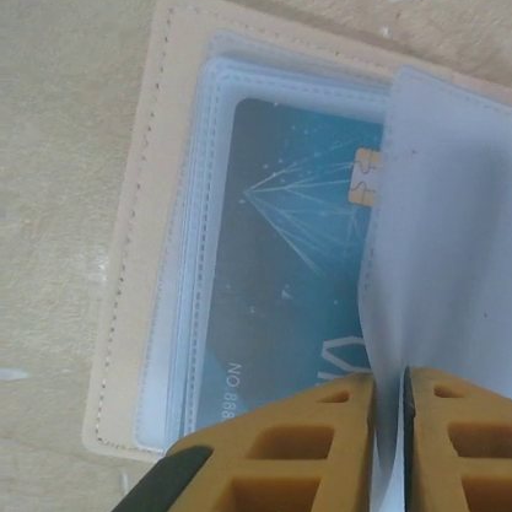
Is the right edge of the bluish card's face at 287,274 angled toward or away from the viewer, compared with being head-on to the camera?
Toward.
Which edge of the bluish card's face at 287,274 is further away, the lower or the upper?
Lower.
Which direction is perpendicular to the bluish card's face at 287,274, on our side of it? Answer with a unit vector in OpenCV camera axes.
[-0.24, 0.20, -0.95]
